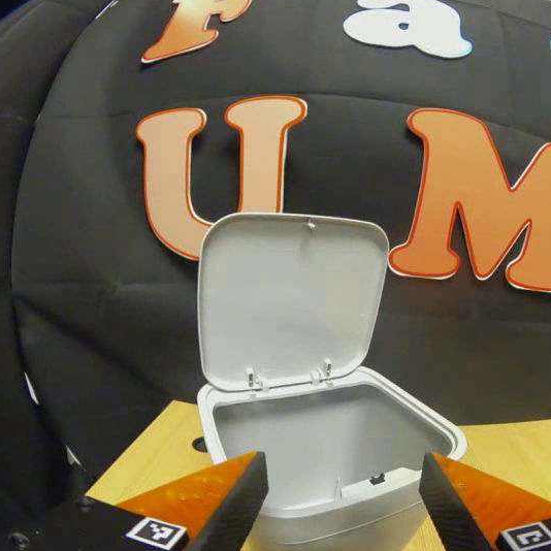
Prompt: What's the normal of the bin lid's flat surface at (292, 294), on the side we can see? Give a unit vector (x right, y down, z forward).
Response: x=0.31, y=0.26, z=-0.91

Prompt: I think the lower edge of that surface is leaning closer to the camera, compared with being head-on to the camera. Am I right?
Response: No.

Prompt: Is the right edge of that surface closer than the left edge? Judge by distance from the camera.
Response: No.

